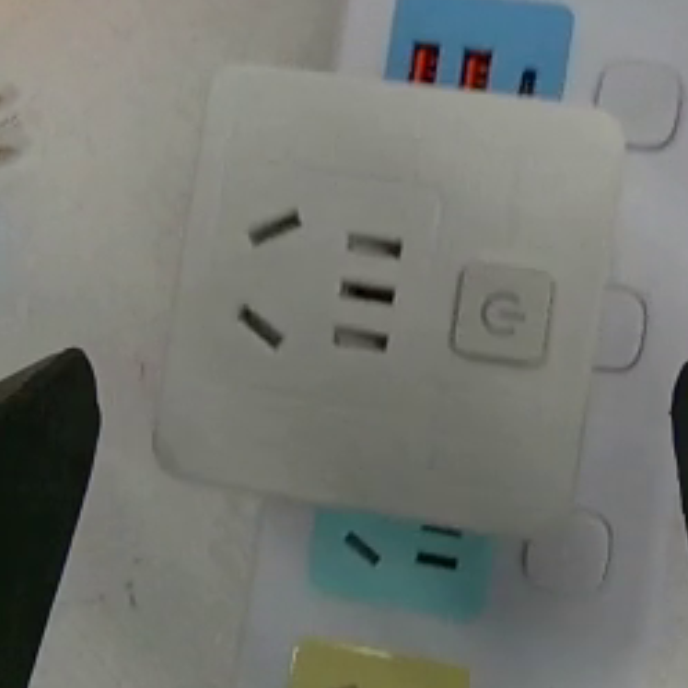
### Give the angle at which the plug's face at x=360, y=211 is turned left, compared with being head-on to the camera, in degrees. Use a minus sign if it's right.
11

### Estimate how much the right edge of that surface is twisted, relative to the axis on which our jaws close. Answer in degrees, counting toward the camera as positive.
8

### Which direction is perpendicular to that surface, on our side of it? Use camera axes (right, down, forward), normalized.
[-0.21, 0.03, -0.98]

